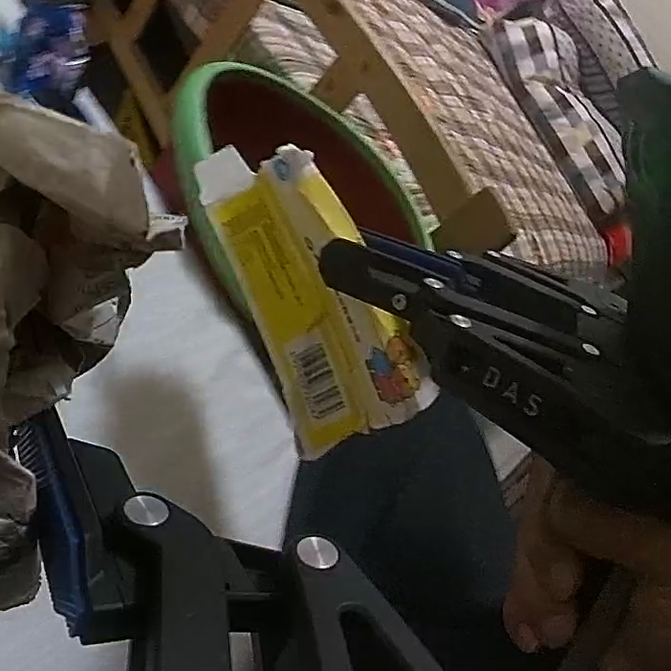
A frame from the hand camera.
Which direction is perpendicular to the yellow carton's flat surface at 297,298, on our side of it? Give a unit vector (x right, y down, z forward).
[-0.45, 0.24, -0.86]

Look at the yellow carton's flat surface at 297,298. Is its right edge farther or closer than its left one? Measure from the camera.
Closer

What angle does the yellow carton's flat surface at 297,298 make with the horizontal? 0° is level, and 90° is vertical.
83°

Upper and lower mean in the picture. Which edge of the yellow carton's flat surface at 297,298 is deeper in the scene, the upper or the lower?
Lower

